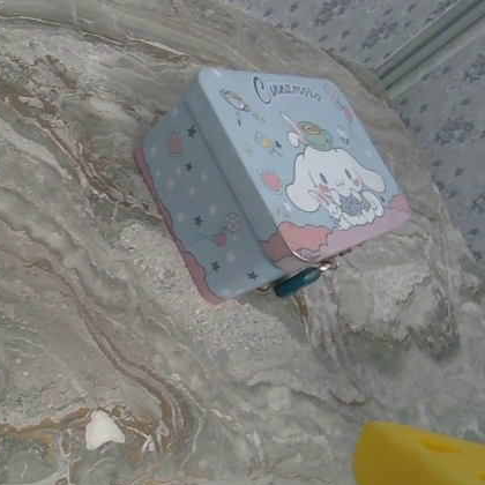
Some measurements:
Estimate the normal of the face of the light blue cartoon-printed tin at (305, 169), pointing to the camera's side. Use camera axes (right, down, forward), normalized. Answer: (0.68, -0.43, -0.59)
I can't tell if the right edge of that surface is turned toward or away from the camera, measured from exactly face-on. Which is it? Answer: away
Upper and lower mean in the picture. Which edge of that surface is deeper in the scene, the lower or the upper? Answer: upper
